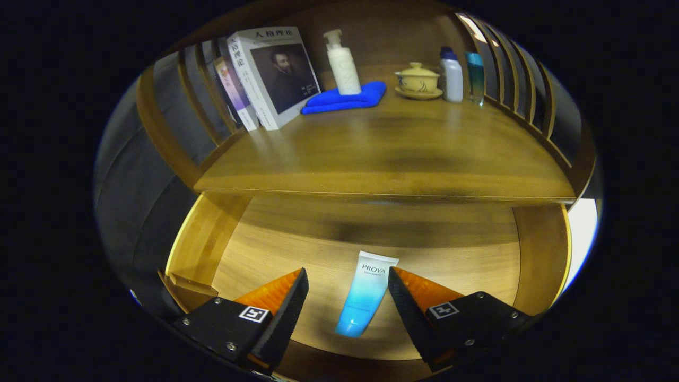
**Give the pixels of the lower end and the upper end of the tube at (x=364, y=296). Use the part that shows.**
(x=345, y=336) and (x=379, y=254)

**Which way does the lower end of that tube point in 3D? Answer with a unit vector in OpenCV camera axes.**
x=-0.35, y=0.76, z=-0.55

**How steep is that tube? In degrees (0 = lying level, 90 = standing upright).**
0 degrees

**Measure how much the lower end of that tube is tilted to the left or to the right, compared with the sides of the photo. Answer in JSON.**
{"direction": "left", "degrees": 23}

